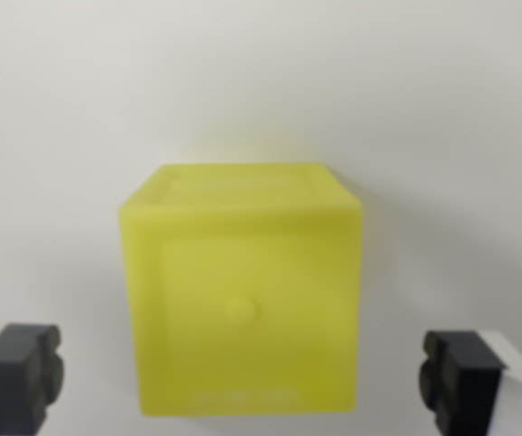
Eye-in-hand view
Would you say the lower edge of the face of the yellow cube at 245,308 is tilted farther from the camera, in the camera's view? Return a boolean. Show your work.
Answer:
Normal (right, down, forward): x=0.03, y=0.31, z=-0.95
Result: true
